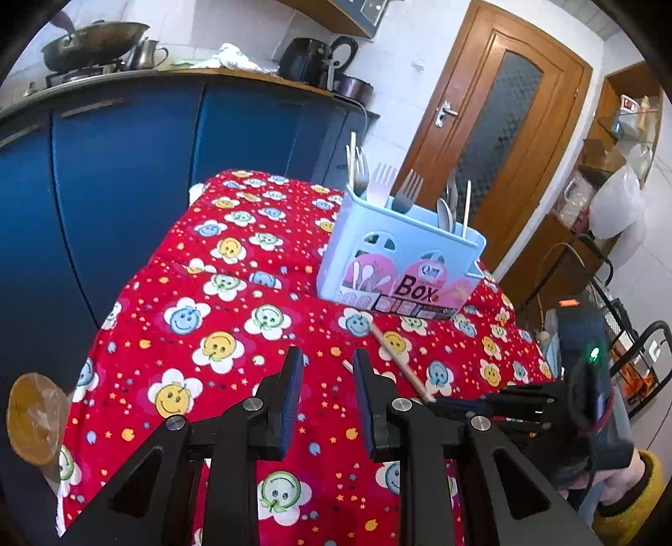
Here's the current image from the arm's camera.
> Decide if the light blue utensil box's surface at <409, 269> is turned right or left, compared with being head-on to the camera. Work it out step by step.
Normal (right, down, forward): [0.10, 0.56, -0.82]
Result: right
